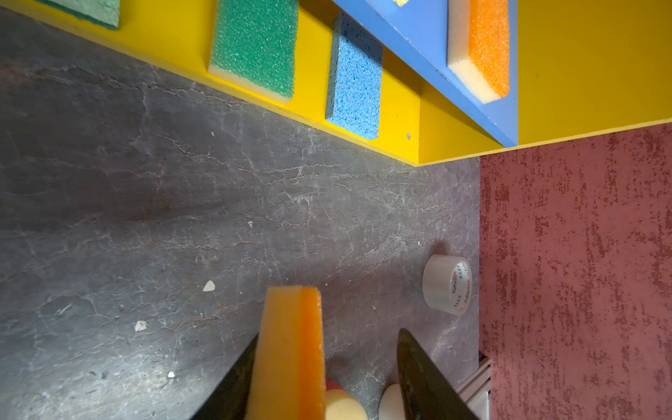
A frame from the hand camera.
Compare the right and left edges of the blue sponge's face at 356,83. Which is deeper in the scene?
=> Right.
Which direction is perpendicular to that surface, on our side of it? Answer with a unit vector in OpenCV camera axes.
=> x=0.63, y=-0.01, z=-0.77
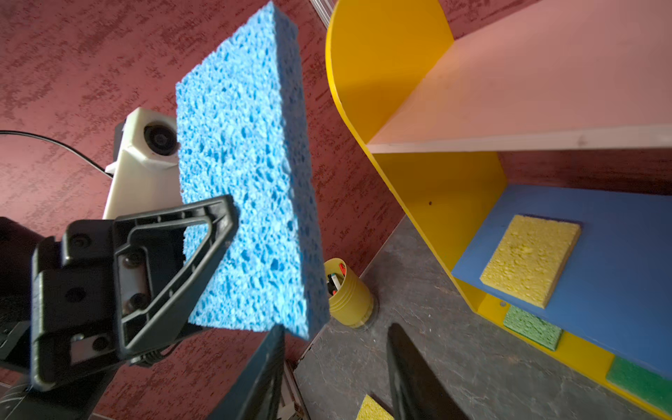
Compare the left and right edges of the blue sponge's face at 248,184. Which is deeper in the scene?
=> Left.
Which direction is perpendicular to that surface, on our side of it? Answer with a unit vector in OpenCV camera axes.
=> x=-0.50, y=-0.03, z=-0.87
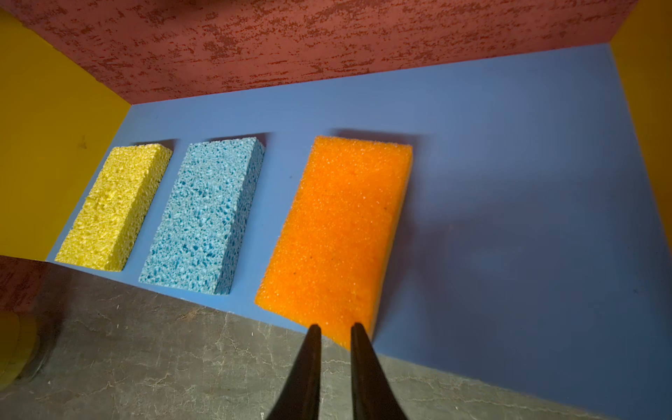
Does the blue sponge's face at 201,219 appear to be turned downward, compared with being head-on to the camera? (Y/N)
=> N
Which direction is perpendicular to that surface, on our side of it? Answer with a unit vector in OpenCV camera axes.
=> x=-0.29, y=-0.35, z=-0.89
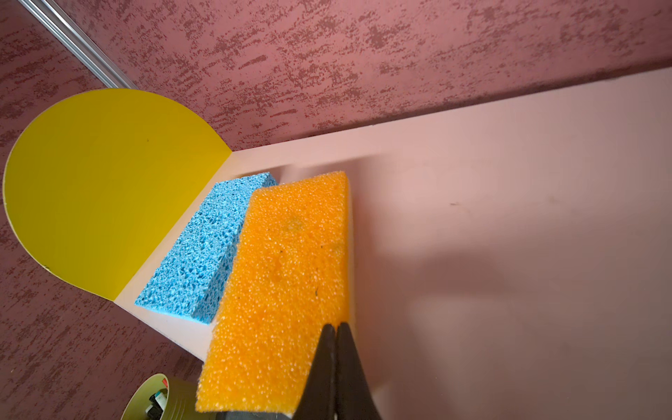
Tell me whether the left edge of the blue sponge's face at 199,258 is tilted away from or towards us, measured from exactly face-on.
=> Away.
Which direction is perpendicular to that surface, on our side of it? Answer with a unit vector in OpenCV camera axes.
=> x=-0.41, y=-0.61, z=-0.68
